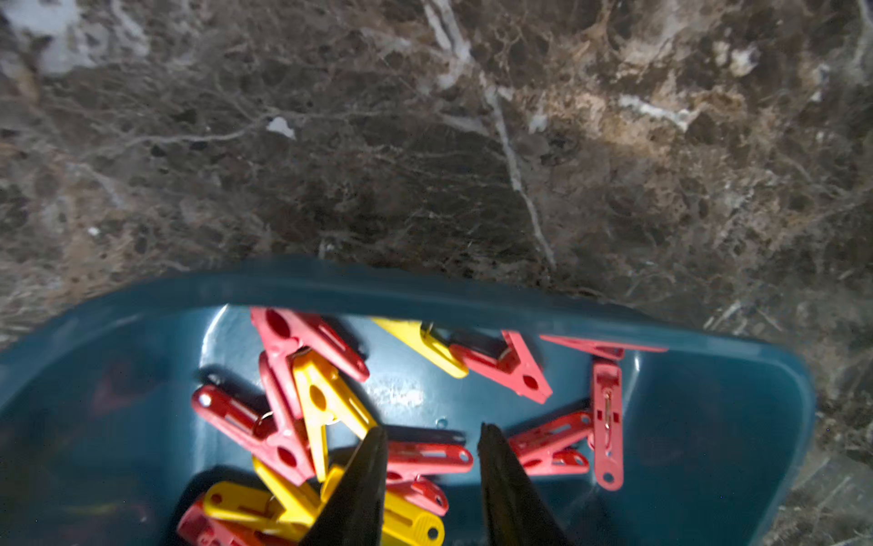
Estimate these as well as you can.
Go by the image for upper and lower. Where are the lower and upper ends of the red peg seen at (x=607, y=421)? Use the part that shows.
(x=610, y=490) and (x=605, y=360)
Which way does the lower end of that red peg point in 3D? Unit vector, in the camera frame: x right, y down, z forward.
x=-0.02, y=1.00, z=-0.08
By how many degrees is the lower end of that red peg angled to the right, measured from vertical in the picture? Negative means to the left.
2
